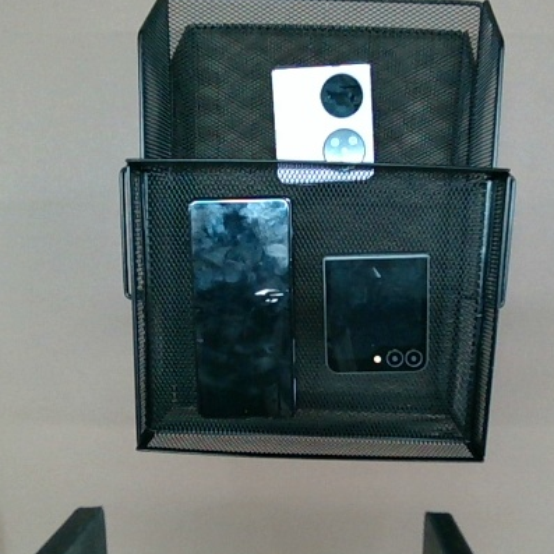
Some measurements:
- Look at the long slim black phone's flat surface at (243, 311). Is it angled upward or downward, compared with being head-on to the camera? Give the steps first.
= Normal (right, down, forward): [-0.07, 0.10, -0.99]
Result: down
